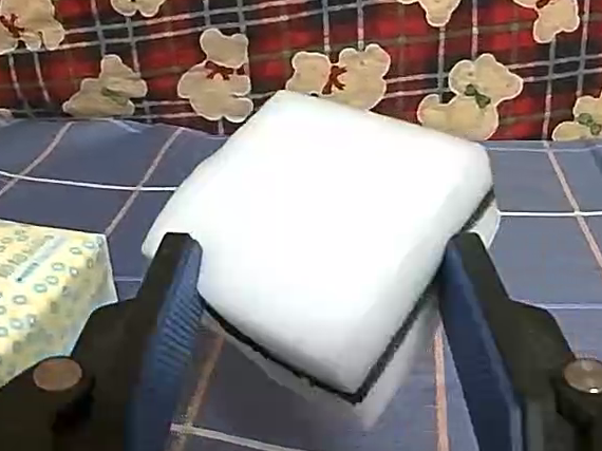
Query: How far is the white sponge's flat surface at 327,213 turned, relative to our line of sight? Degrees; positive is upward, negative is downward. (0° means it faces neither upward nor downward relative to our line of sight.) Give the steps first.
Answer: Normal (right, down, forward): (-0.26, -0.58, -0.77)
Result: 38
